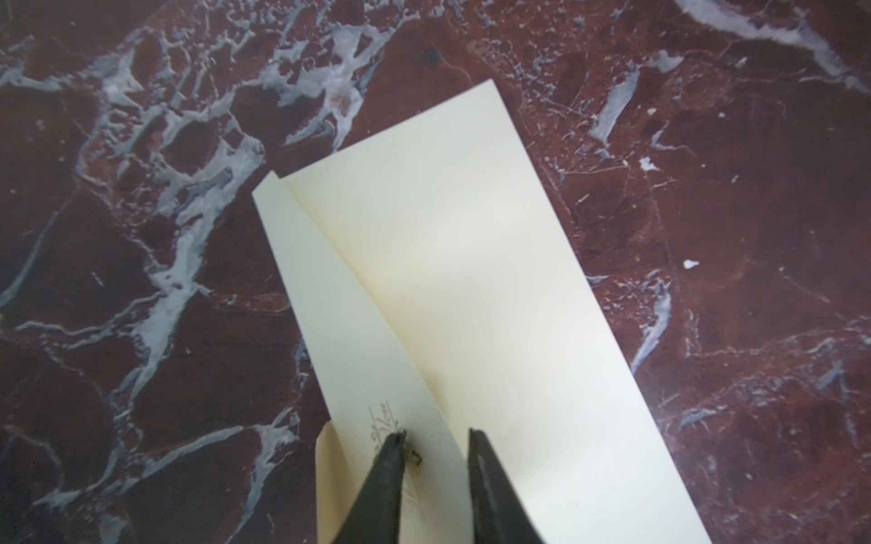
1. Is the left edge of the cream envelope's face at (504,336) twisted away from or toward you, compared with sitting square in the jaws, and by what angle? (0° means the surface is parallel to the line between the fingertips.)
2 degrees toward.
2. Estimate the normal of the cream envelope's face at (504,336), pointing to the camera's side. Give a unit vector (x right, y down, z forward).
[0.03, -0.12, -0.99]
